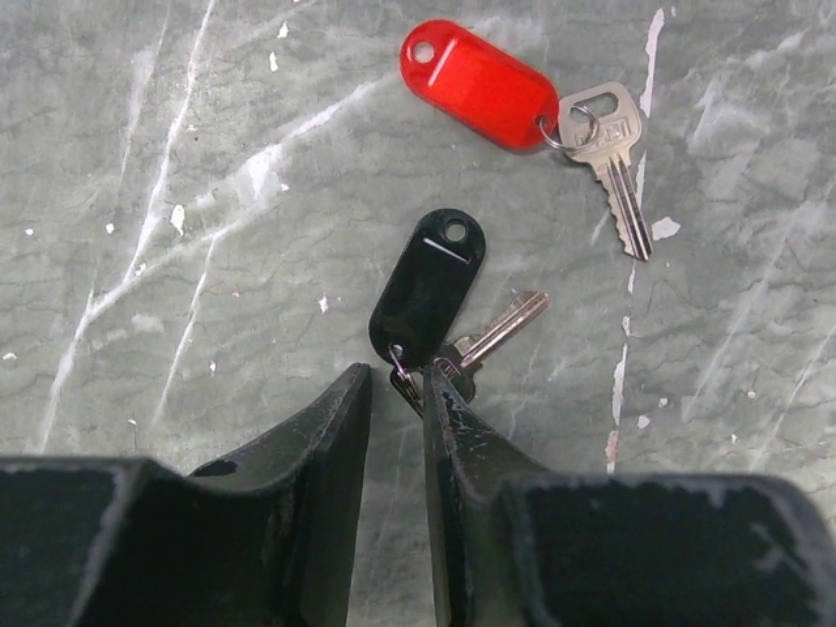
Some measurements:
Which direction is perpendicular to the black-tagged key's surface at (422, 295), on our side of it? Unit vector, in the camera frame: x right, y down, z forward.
(0.01, 0.05, -1.00)
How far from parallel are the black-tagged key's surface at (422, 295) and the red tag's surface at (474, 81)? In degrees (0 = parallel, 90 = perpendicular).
5 degrees
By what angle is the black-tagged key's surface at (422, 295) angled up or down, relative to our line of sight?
Down by 1 degree
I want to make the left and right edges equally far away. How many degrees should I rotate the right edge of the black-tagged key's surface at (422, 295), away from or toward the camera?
Turn it toward the camera by 1 degree
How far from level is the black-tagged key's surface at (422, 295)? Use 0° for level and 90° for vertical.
3 degrees
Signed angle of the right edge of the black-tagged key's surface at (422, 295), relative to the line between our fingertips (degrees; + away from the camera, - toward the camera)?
1
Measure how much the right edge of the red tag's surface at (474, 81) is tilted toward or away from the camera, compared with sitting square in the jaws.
Toward by 2 degrees
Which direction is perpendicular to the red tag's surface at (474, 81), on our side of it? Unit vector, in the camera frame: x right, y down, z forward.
(-0.05, 0.11, -0.99)
